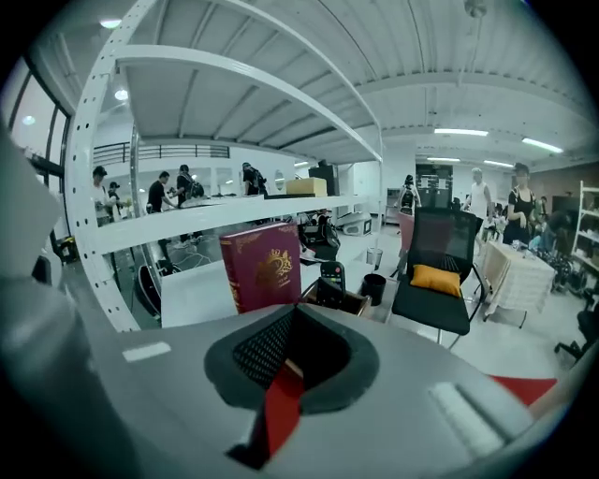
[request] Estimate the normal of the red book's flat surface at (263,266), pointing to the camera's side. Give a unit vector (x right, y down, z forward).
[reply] (0.72, 0.16, -0.68)
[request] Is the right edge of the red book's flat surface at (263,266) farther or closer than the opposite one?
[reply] farther
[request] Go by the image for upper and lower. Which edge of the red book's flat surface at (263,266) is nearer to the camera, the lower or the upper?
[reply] upper
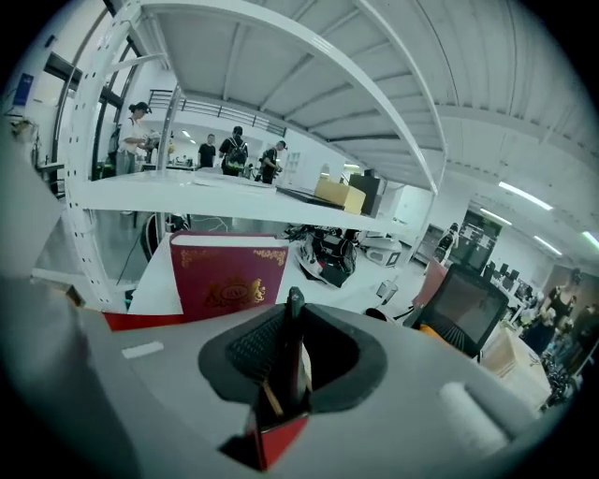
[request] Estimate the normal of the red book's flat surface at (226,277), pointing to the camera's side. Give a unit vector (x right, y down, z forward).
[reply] (0.49, 0.41, -0.77)
